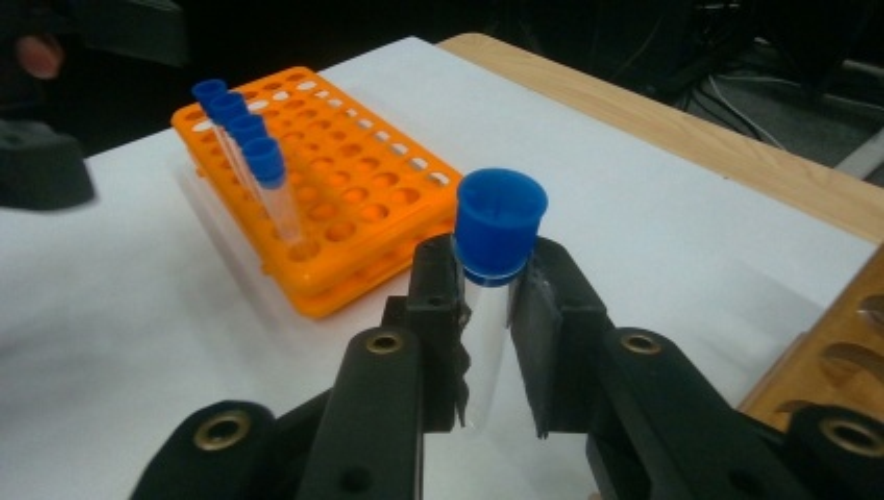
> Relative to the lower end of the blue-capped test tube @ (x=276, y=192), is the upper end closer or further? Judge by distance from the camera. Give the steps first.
Ends: upper (x=258, y=138); lower (x=293, y=244)
Axis, lower to upper (right, down, forward): (0.04, -0.63, -0.78)
Result: Closer.
